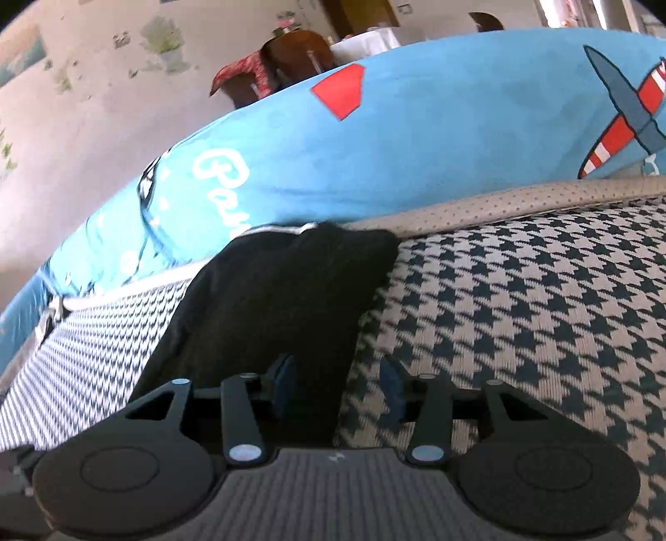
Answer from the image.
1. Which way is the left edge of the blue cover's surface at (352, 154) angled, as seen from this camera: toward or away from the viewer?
away
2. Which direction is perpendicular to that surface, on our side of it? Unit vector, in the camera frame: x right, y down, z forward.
[-0.34, 0.36, -0.87]
